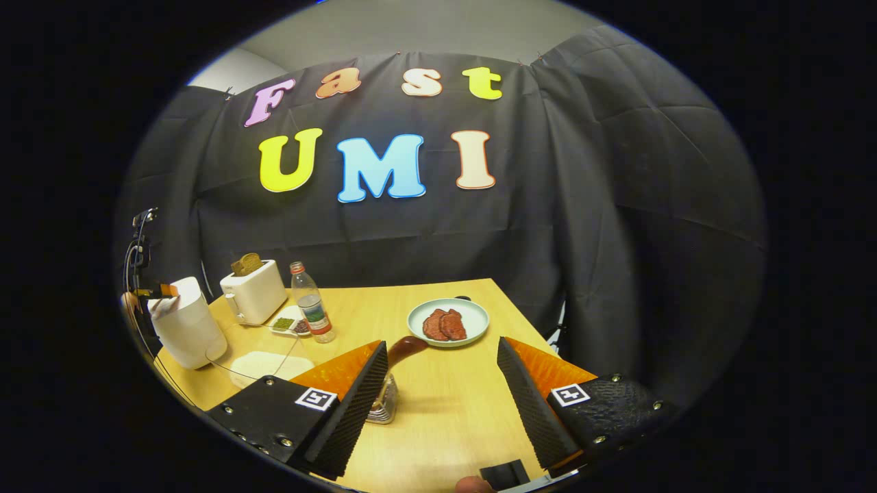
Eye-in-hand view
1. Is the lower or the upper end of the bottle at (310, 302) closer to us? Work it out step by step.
Ends: upper (296, 261); lower (327, 342)
Axis, lower to upper (right, down, forward): (-0.14, -0.98, -0.17)
Result: upper
